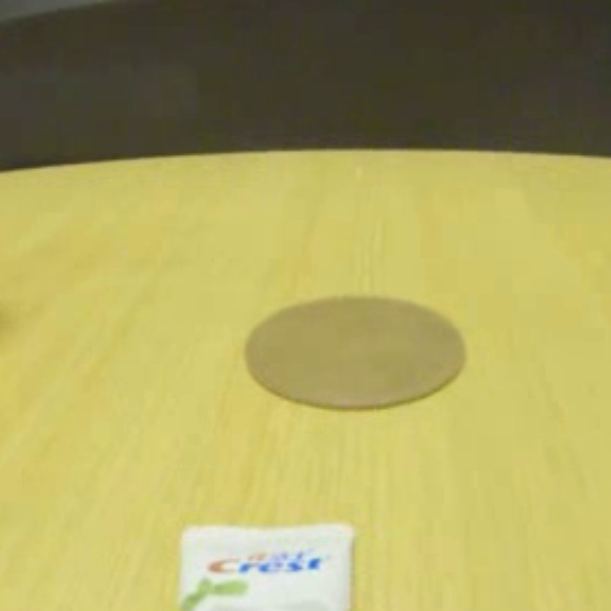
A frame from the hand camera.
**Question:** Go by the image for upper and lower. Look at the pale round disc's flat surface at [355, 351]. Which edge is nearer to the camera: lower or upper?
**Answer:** the lower edge

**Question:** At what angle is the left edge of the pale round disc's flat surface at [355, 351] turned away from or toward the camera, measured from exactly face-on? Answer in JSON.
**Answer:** {"direction": "none", "degrees": 0}

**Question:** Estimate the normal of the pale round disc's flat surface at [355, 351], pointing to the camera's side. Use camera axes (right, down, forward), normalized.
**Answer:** (-0.04, -0.88, -0.47)

